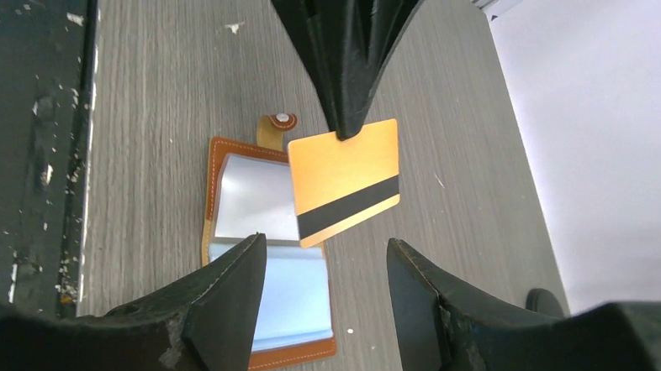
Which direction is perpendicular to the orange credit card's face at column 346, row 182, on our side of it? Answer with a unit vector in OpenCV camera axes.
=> (0.69, 0.08, -0.72)
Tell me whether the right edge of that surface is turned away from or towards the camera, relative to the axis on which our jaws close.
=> away
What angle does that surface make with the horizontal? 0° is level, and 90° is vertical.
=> 23 deg
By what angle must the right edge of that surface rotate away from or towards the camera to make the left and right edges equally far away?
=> turn it 46 deg towards the camera
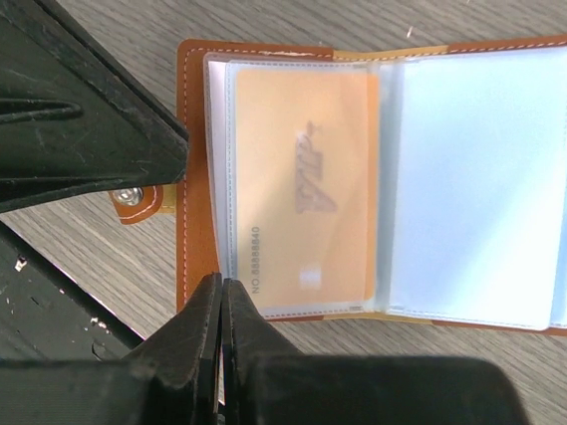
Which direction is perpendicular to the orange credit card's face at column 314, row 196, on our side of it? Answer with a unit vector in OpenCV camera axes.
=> (0.25, 0.07, -0.97)
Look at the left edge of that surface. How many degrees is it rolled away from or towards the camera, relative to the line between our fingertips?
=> 7 deg towards
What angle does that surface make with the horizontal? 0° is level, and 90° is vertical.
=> 25 deg
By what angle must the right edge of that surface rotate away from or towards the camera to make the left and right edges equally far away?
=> turn it 18 deg towards the camera
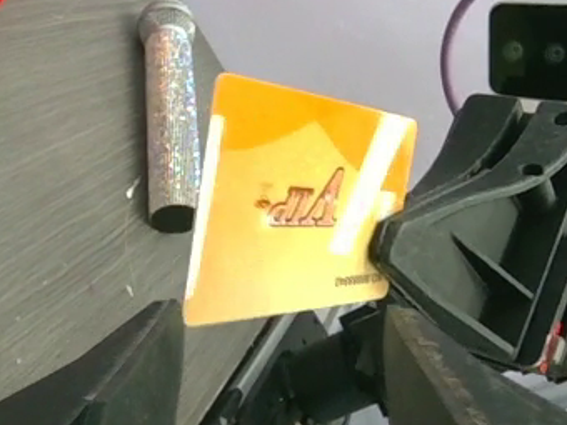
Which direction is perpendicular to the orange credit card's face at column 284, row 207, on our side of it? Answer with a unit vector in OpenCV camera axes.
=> (0.73, 0.22, -0.65)
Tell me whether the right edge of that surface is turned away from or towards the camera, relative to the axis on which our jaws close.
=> away
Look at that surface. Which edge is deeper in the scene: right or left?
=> right
